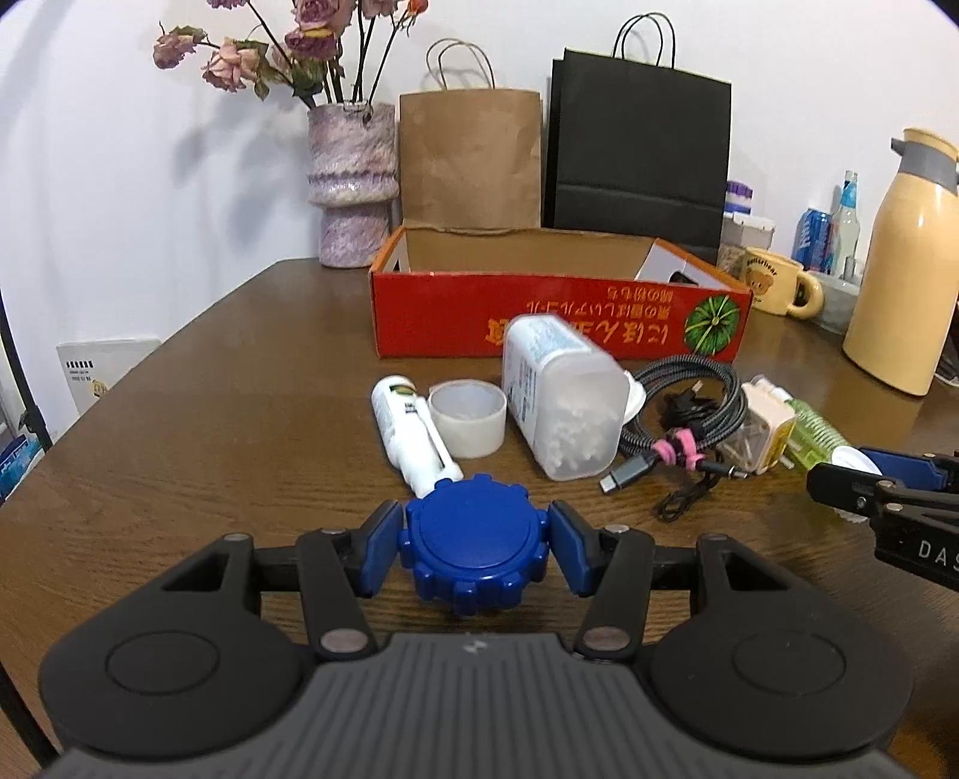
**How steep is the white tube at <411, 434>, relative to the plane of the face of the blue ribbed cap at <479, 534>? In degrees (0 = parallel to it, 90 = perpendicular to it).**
0°

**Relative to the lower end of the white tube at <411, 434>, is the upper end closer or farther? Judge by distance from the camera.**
farther

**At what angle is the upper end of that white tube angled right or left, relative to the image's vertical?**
26° left

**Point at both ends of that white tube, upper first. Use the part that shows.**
<384, 377> and <439, 491>

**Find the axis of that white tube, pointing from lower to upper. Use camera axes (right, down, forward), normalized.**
[-0.41, -0.55, 0.73]

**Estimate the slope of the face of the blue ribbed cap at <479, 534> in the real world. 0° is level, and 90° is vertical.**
7°

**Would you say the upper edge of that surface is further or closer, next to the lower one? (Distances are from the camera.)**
further

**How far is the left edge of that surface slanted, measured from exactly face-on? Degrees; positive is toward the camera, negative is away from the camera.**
0

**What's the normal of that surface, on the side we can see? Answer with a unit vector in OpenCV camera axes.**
[0.01, -0.80, -0.60]

